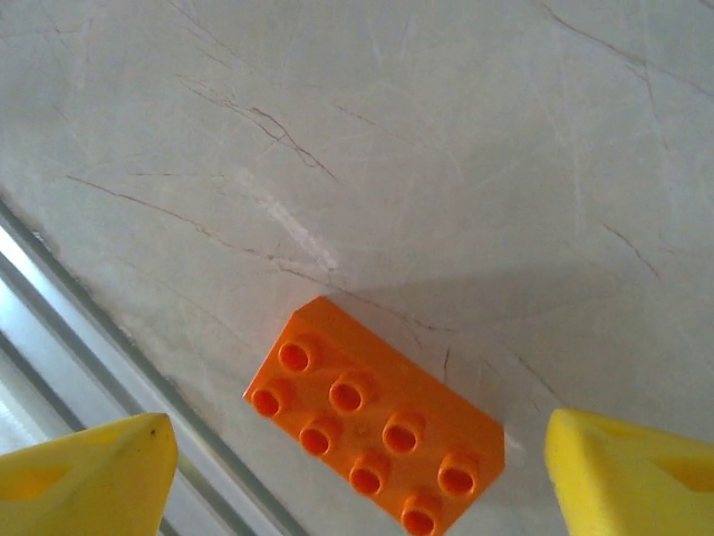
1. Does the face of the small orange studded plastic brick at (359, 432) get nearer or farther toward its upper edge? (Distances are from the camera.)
Nearer.
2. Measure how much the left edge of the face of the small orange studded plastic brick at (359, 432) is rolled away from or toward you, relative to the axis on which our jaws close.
Away by 17 degrees.
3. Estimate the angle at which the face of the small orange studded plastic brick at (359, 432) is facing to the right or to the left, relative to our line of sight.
Left by 19 degrees.
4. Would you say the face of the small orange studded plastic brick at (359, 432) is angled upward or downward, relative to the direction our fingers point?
Up.
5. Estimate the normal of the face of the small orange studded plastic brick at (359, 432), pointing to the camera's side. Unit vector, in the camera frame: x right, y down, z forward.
x=-0.29, y=0.18, z=-0.94
